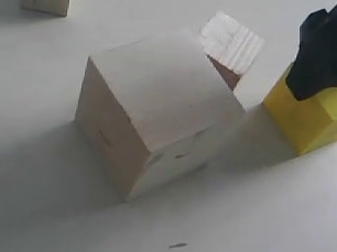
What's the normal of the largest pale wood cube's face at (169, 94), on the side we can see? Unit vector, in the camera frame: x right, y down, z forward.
x=0.26, y=-0.52, z=-0.81
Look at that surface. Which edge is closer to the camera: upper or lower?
the lower edge
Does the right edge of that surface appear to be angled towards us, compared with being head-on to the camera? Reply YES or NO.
NO
